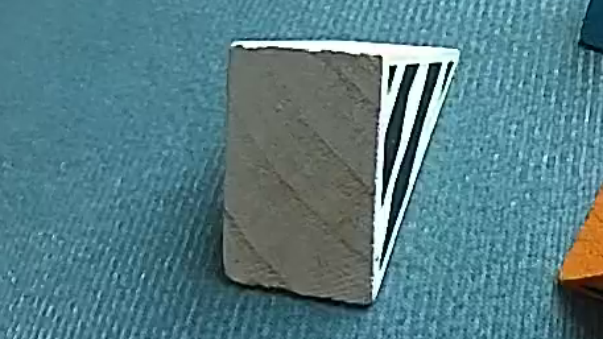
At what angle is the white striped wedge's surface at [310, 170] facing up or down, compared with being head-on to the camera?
down by 9 degrees

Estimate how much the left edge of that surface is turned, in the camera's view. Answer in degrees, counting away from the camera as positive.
27

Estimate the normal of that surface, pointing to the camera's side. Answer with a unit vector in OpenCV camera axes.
x=-0.46, y=0.13, z=-0.88

